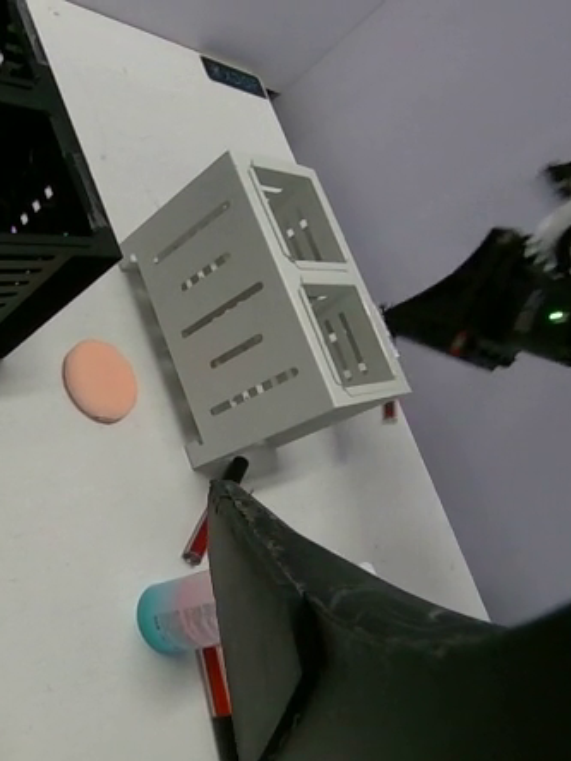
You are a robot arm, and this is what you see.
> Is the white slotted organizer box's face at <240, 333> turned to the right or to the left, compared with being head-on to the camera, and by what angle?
37° left
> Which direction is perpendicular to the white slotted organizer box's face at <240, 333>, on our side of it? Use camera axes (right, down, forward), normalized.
[-0.55, 0.08, -0.83]
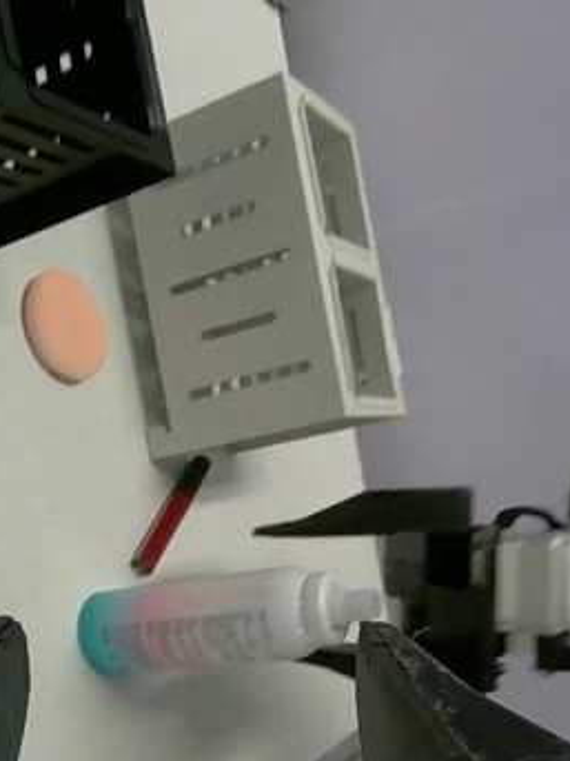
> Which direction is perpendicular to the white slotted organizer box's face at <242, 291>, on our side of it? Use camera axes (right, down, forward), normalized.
[-0.42, -0.03, -0.91]
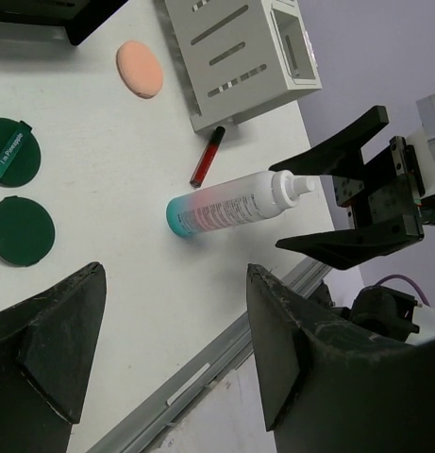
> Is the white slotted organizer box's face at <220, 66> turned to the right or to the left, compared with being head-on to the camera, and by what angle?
32° left
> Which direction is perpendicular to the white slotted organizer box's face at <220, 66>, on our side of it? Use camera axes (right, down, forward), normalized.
[-0.54, 0.29, -0.79]
